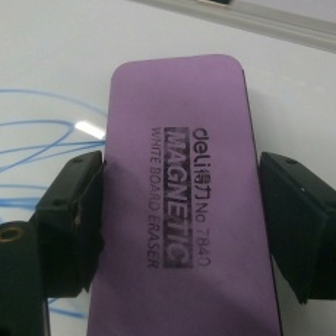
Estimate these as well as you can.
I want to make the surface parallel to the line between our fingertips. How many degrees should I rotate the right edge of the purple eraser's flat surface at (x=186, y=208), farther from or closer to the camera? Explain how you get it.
Normal (right, down, forward): x=-0.05, y=-0.37, z=-0.93
Line between the fingertips: x=1.00, y=0.00, z=0.07
Result: Turn it 7° farther from the camera.
